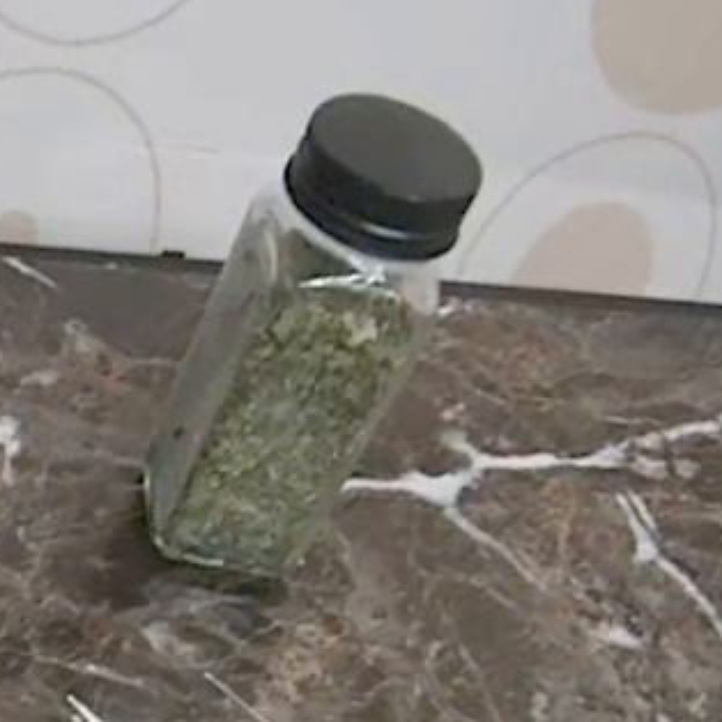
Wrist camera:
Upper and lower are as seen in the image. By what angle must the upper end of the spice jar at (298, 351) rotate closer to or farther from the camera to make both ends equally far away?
Turn it farther from the camera by 29°
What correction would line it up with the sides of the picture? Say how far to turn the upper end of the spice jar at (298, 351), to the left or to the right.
Turn it left by 23°
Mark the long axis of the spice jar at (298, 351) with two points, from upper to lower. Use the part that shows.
(404, 103) and (204, 572)
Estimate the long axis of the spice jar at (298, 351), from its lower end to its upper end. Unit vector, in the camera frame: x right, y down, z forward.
(0.36, -0.81, -0.47)
